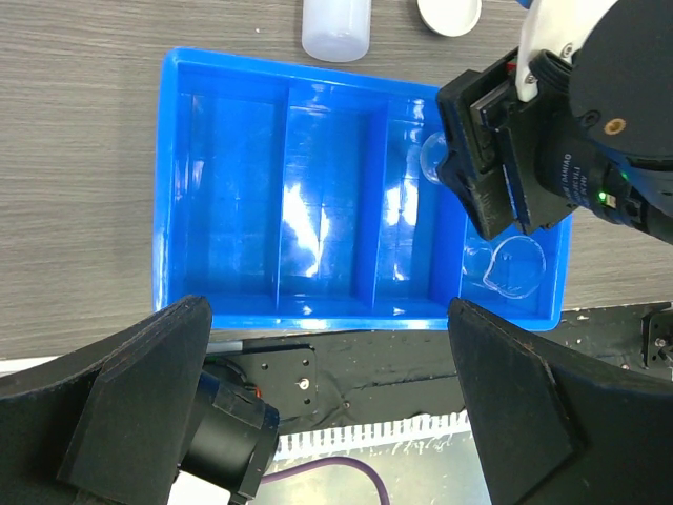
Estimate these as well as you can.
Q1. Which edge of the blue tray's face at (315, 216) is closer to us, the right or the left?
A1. Left.

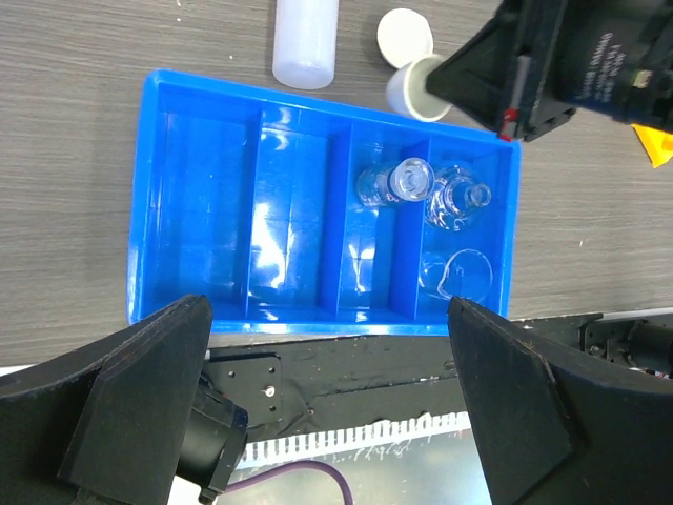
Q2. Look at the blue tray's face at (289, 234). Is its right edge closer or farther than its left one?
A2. Farther.

